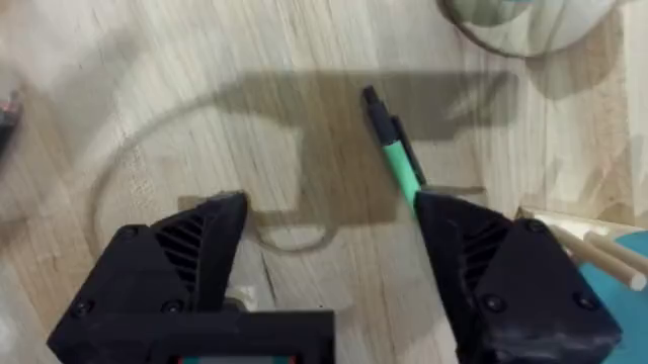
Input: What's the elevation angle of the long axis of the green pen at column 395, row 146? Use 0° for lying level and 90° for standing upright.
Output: 0 degrees
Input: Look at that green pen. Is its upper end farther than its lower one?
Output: No
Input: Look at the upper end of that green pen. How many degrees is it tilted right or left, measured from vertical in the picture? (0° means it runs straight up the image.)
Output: Left by 26 degrees
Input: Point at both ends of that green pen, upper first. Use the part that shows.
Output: column 366, row 87 and column 423, row 205
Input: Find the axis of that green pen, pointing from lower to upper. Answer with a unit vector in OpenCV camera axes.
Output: x=-0.46, y=-0.86, z=-0.23
